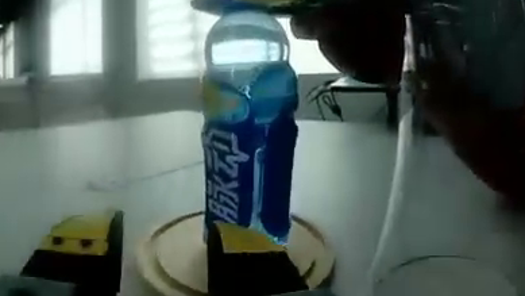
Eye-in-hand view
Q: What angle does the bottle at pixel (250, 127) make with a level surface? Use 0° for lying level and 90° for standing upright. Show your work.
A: Ends: upper (242, 9); lower (249, 245)
Axis, lower to upper (right, down, forward): x=-0.02, y=-0.97, z=-0.24
Up: x=0.01, y=-0.97, z=-0.24
Result: 88°
